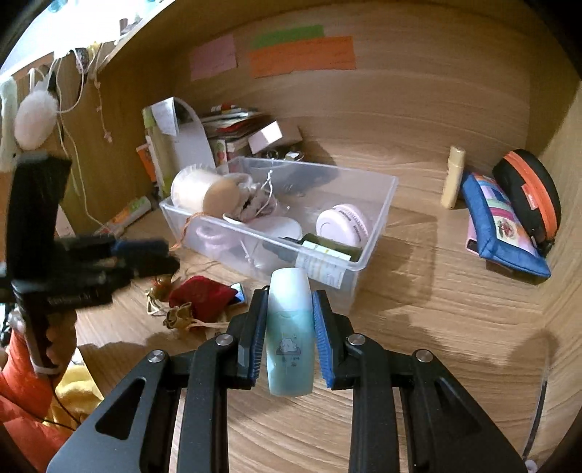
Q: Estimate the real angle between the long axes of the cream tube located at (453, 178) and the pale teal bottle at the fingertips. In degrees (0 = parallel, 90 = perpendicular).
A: 72 degrees.
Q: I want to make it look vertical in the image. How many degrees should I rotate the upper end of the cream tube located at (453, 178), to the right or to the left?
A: Turn it left by 12 degrees.
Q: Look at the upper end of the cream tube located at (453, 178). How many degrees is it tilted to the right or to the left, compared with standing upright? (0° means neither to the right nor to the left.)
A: 0 degrees.
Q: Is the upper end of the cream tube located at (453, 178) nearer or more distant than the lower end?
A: Nearer.
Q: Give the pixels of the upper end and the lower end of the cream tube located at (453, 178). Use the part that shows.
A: (458, 147) and (446, 208)
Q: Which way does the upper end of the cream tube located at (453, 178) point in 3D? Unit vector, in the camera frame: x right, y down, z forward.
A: x=-0.14, y=-0.76, z=-0.63
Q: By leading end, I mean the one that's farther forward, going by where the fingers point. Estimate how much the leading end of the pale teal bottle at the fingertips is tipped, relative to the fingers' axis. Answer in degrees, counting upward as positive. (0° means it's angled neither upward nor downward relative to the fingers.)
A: 45
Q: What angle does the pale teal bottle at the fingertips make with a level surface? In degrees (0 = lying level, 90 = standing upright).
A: 20 degrees.
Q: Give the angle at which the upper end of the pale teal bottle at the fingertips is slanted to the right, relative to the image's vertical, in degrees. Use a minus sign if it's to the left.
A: 1
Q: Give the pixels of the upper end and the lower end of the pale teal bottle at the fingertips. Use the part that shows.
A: (291, 267) and (290, 396)
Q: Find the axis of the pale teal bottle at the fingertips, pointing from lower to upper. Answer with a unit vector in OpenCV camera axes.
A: x=0.00, y=-0.85, z=0.52
